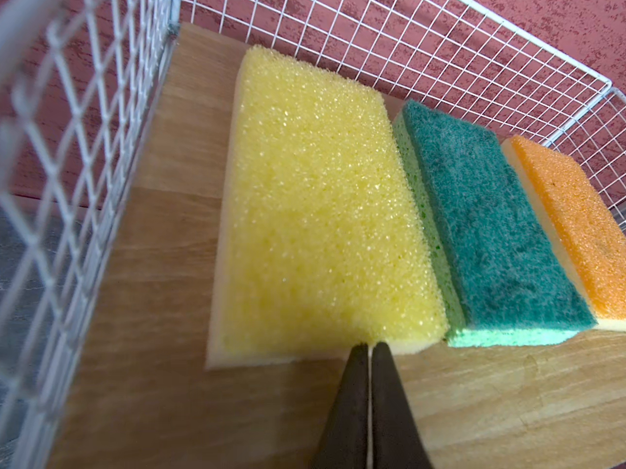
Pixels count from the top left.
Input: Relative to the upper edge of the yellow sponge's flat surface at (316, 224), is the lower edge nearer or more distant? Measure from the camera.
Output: Nearer.
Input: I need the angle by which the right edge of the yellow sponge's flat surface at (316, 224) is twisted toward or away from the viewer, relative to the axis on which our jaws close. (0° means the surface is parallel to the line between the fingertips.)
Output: 27 degrees away from the viewer.
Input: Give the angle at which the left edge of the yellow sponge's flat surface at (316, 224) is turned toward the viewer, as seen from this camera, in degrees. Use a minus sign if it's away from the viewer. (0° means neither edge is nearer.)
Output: 23
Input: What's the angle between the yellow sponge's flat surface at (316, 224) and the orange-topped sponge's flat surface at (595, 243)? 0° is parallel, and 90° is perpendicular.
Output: 2 degrees.
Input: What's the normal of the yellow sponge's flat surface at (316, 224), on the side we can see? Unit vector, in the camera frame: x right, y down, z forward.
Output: (0.33, -0.46, -0.82)
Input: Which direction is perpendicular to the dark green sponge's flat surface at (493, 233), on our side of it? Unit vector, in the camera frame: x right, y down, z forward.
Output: (0.32, -0.51, -0.80)
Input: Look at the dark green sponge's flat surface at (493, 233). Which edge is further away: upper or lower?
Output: The upper edge.
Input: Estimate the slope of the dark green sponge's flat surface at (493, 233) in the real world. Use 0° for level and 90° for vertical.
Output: 2 degrees.
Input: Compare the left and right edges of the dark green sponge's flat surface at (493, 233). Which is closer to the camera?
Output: The left edge.
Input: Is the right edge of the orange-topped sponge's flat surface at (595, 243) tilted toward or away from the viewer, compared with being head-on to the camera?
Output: Away from the viewer.
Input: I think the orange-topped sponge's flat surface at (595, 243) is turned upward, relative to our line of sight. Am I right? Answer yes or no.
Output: Yes.
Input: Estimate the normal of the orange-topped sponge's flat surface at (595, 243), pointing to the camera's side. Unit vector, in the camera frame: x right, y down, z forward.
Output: (0.35, -0.49, -0.80)
